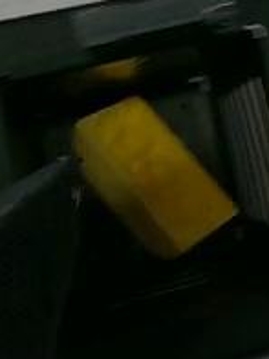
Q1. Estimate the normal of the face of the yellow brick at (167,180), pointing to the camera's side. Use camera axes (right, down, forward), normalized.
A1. x=-0.27, y=-0.64, z=-0.72

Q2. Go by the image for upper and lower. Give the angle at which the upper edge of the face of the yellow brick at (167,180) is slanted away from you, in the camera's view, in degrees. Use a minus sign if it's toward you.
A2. 41

